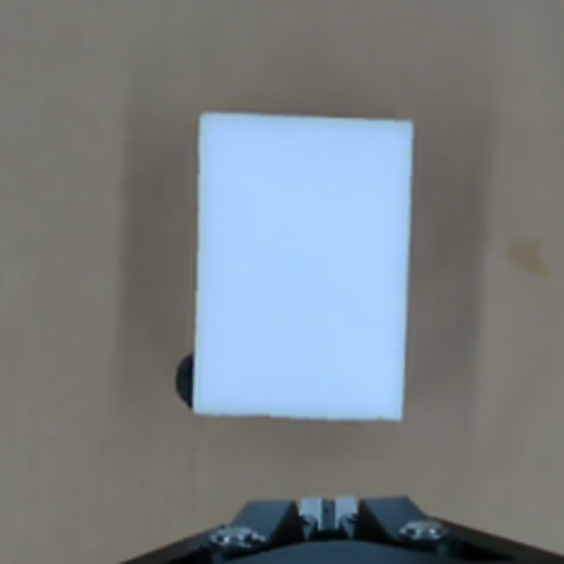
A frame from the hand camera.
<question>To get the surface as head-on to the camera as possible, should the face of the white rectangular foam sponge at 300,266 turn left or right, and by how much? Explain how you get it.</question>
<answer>Normal (right, down, forward): [0.03, 0.13, -0.99]
Result: turn it 3 degrees left</answer>
